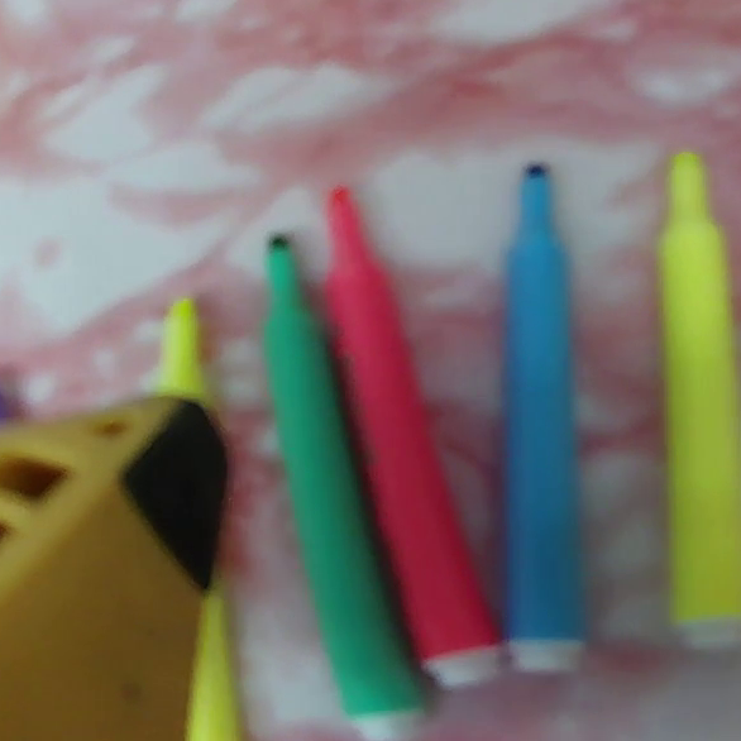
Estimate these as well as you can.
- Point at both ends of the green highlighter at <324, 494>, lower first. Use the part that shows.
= <392, 737> and <279, 236>
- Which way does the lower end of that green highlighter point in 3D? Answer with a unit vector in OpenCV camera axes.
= x=0.17, y=0.88, z=-0.44
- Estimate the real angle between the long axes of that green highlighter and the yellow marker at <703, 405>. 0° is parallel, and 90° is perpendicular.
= 18°
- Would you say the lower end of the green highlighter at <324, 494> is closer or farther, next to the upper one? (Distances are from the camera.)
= Closer
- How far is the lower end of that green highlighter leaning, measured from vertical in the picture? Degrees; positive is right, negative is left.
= 13
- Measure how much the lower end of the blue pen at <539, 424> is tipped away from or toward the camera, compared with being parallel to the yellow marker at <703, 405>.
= 1° toward the camera
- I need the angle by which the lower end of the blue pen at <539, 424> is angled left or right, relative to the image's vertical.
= 1° right
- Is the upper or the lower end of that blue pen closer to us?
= The lower end
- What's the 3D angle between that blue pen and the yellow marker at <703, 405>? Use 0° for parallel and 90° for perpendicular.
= 3°
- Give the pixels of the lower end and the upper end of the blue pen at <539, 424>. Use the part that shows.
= <547, 672> and <536, 166>
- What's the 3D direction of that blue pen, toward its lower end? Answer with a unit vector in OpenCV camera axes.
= x=-0.10, y=0.91, z=-0.40
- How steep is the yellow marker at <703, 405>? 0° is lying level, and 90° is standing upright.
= 0°
